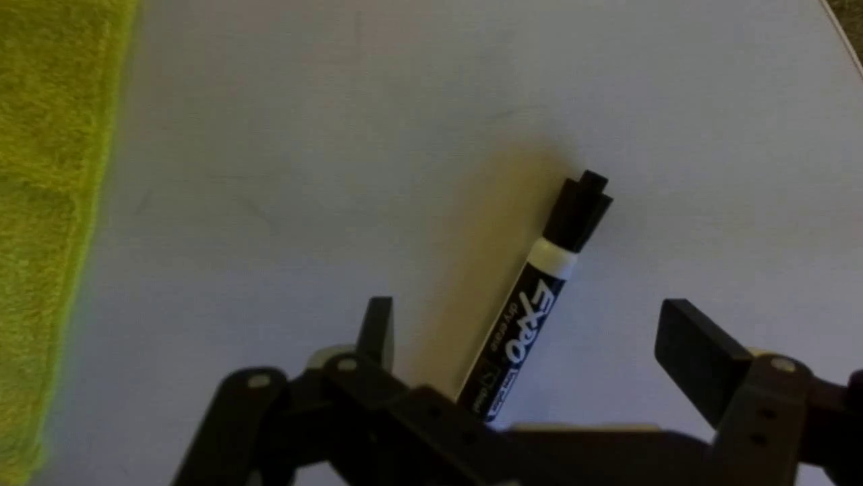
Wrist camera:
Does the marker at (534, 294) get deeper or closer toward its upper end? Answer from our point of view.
Closer

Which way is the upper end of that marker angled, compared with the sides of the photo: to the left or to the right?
To the right

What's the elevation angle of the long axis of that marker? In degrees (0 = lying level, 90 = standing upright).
0 deg

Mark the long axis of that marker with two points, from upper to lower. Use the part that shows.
(597, 174) and (472, 413)

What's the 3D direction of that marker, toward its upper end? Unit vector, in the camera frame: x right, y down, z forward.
(0.39, -0.88, -0.26)

